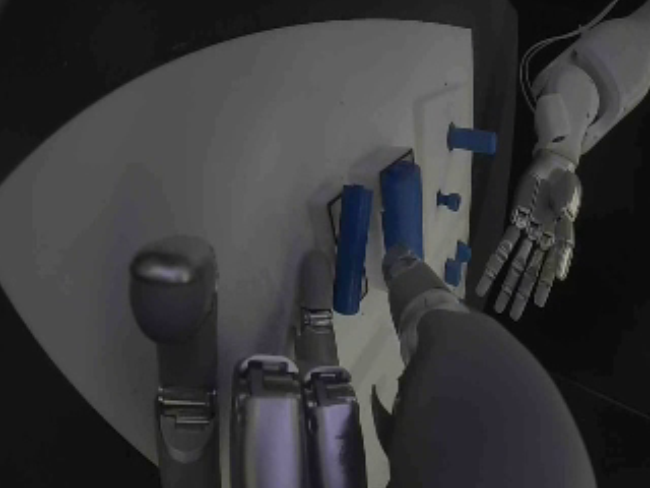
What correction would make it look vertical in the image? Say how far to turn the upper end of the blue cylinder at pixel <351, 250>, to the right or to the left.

Turn it 6° left.

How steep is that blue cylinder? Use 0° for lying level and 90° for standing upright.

6°.

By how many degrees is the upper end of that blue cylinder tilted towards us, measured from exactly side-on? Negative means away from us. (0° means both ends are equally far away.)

16

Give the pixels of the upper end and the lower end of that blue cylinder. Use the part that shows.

<358, 186> and <344, 314>

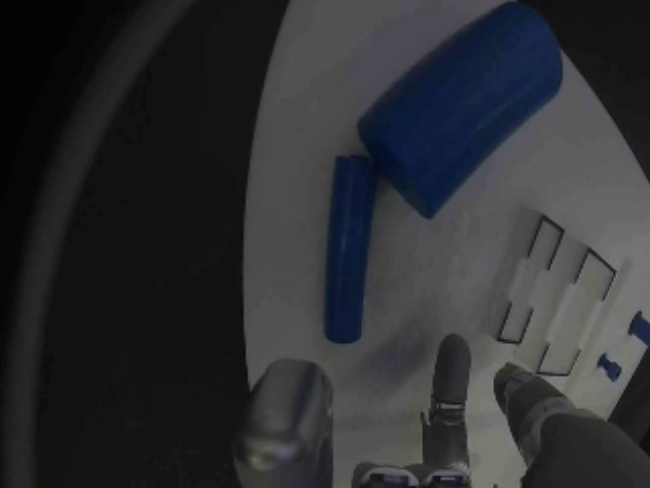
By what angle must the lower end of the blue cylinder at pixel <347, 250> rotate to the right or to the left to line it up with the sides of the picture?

Turn it 5° right.

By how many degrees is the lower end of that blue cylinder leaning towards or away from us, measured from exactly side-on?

13° away.

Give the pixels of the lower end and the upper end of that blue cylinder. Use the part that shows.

<342, 342> and <357, 156>

